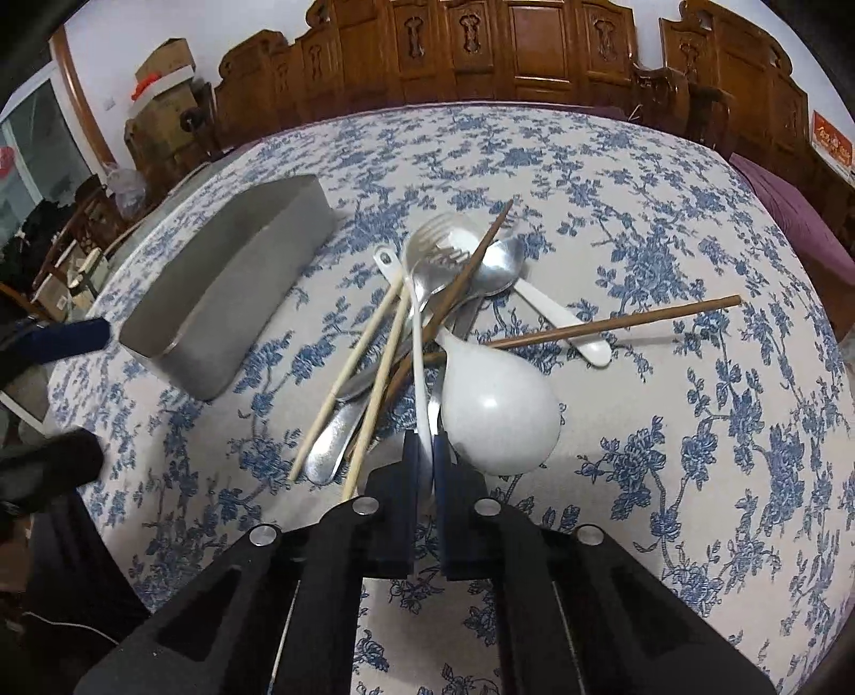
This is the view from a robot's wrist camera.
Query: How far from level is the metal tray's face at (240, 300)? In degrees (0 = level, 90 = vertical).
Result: 89°
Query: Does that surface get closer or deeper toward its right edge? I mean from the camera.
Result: deeper
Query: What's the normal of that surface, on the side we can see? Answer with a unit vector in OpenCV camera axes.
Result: [0.93, 0.16, -0.33]
